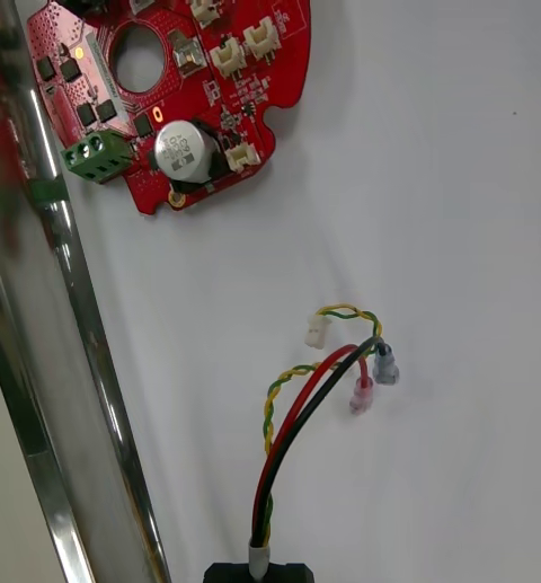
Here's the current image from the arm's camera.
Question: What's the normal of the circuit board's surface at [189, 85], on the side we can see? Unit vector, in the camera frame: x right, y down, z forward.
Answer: (-0.22, 0.14, -0.97)

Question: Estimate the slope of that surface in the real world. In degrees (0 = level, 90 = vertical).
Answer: 10 degrees

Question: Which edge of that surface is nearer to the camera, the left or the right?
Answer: The right edge

